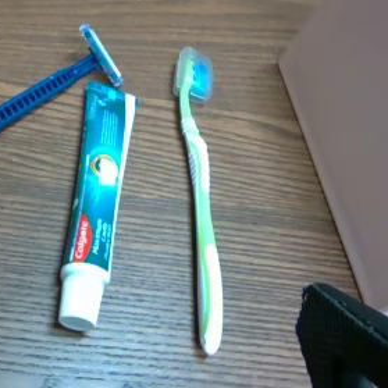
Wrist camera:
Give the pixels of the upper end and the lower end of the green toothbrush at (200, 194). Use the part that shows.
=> (184, 47) and (216, 354)
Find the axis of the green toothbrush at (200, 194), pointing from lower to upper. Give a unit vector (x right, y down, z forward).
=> [-0.07, -0.85, 0.52]
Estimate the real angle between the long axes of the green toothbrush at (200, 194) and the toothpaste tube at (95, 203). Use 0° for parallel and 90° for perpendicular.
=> 5°
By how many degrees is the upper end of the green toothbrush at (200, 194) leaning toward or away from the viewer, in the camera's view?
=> 35° away
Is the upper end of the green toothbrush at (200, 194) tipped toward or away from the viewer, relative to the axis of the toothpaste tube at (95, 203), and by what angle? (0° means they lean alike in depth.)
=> 4° toward
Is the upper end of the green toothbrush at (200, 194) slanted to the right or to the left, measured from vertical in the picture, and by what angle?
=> 6° left
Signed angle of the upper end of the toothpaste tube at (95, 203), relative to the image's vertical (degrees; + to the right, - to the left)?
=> 8
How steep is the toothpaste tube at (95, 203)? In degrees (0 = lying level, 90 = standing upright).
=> 3°
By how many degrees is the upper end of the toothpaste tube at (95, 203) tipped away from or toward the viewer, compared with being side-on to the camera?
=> 36° away
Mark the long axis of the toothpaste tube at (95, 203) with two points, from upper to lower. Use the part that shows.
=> (112, 85) and (77, 330)
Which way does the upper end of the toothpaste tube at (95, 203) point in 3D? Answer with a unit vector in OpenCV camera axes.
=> [-0.01, -0.81, 0.58]
